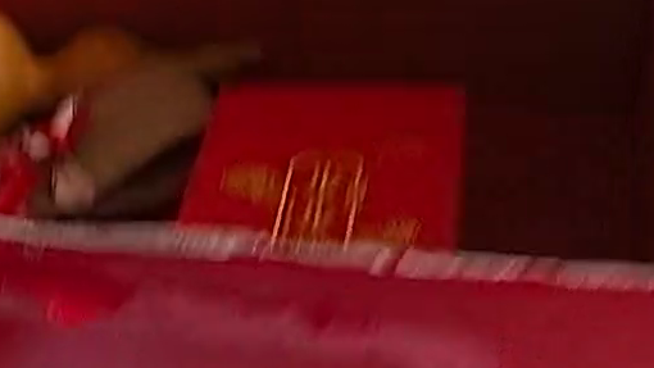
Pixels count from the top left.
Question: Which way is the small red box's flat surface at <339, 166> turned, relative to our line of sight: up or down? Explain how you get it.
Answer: Normal (right, down, forward): x=-0.12, y=-0.68, z=-0.72
Result: up

